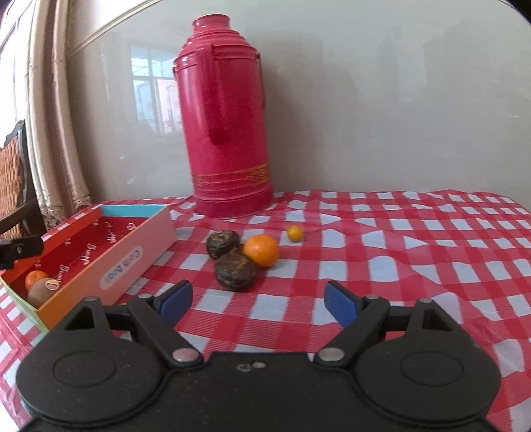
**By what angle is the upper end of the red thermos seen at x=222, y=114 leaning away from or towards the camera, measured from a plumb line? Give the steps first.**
Ends: upper x=212, y=14; lower x=235, y=217
Axis, lower to upper (right, down, forward): (-0.07, -0.89, -0.44)
Up: (-0.11, -0.91, -0.41)
Result: Towards by 2 degrees

